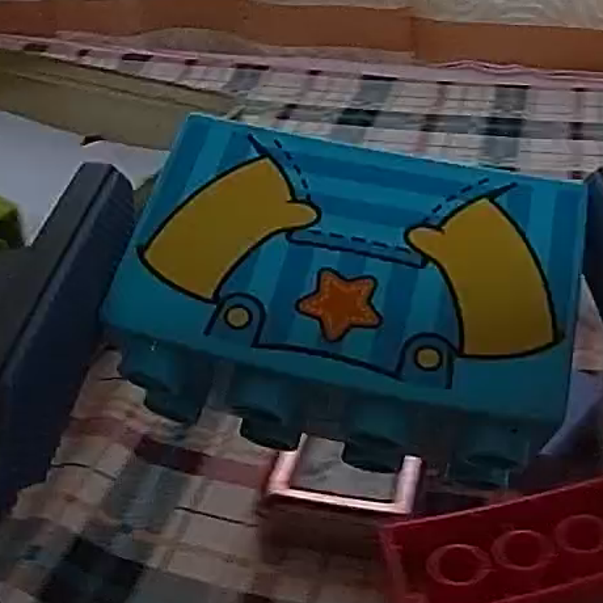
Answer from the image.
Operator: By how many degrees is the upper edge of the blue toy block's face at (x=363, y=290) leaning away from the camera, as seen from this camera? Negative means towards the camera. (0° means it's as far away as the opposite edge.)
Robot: 26
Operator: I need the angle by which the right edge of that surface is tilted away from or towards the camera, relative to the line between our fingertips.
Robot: 0°
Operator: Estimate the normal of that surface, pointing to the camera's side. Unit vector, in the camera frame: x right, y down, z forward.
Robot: (-0.05, -0.42, -0.91)
